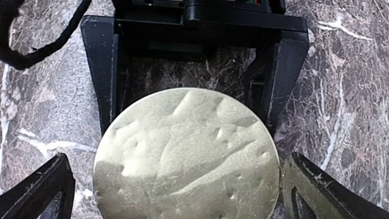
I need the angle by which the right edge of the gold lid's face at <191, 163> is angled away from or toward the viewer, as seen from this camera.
Away by 4 degrees
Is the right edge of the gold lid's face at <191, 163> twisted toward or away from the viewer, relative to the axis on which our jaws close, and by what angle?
Away by 1 degree
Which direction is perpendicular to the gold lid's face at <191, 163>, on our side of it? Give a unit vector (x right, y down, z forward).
x=0.08, y=-0.24, z=-0.97
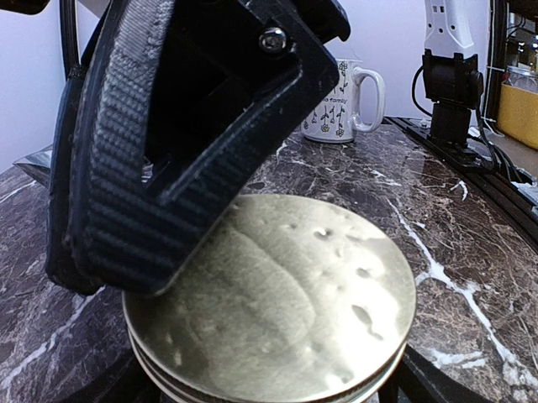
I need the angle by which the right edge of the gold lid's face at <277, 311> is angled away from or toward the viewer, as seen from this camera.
Away by 2 degrees
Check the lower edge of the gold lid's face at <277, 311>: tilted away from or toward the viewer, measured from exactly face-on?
Toward
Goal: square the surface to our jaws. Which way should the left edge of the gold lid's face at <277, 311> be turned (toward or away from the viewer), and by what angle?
Turn it away from the viewer by 1 degree
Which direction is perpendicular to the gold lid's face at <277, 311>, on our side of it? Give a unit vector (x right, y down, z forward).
x=0.01, y=-0.88, z=-0.47
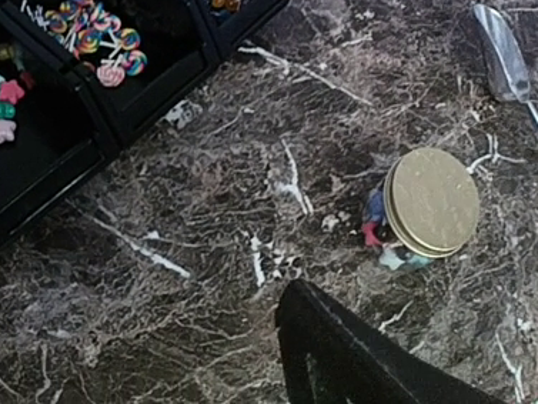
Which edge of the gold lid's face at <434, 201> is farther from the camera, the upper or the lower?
Upper
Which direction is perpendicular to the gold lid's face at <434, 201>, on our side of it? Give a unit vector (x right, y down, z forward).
x=0.26, y=-0.36, z=-0.89
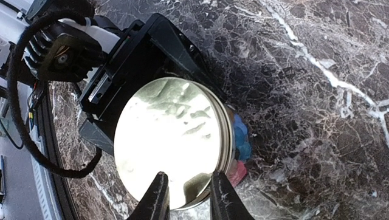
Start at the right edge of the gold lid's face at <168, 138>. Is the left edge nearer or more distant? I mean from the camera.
More distant
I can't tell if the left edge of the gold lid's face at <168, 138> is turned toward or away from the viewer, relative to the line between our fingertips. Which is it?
Away
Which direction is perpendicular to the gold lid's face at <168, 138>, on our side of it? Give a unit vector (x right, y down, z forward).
x=-0.48, y=-0.19, z=-0.86
